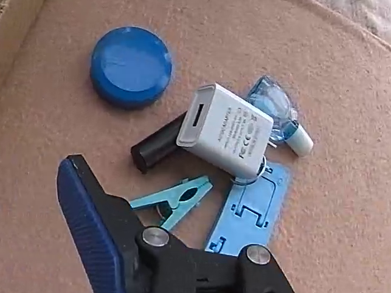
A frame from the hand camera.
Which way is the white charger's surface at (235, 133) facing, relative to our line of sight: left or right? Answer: right
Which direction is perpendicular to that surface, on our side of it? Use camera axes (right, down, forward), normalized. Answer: [0.52, 0.05, -0.85]
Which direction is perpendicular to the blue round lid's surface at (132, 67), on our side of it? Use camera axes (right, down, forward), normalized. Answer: [0.33, -0.26, -0.91]
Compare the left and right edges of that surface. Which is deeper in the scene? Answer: the right edge
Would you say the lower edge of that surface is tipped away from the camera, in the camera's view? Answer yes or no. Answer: no
